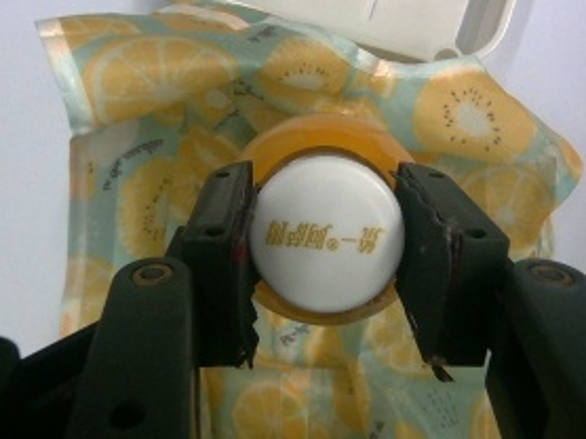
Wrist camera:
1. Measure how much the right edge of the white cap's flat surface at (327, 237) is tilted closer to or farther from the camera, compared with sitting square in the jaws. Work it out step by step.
Normal (right, down, forward): x=-0.03, y=0.13, z=-0.99
Line between the fingertips: x=1.00, y=0.00, z=0.02
Result: 3 degrees closer
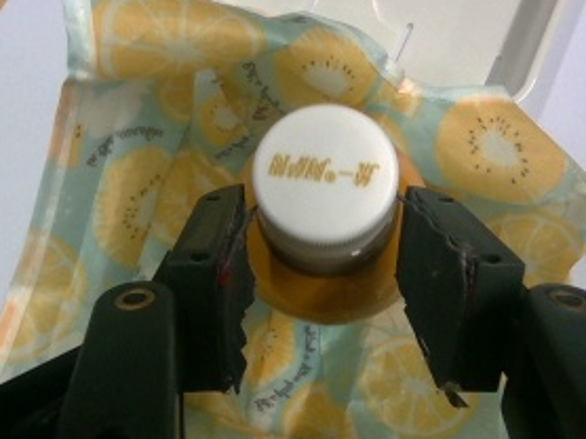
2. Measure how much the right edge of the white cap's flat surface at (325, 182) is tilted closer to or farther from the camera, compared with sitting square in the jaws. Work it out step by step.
Normal (right, down, forward): x=-0.06, y=-0.21, z=-0.98
Line between the fingertips: x=1.00, y=0.00, z=0.02
Result: 5 degrees closer
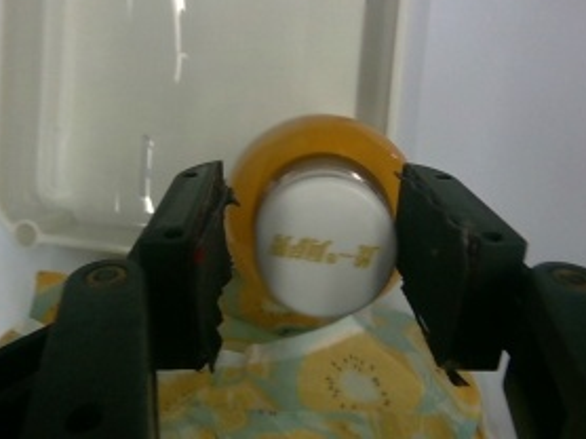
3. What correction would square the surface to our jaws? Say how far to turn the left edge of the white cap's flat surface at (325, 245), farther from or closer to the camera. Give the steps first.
Normal (right, down, forward): x=0.02, y=0.25, z=-0.97
Line between the fingertips: x=1.00, y=0.00, z=0.05
Result: turn it 2 degrees closer to the camera
